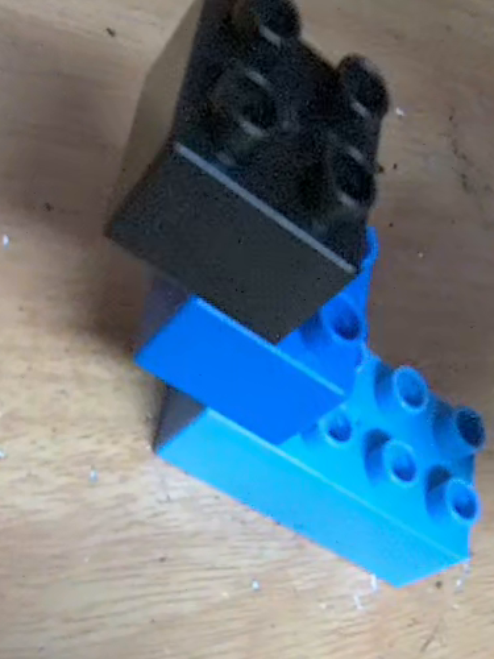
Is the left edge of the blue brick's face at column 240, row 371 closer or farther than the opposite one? farther
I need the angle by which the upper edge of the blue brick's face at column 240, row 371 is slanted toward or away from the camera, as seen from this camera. 51° toward
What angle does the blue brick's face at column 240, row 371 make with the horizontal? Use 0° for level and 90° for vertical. 89°
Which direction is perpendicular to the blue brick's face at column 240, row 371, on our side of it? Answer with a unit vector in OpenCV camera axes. (-0.13, 0.75, -0.65)
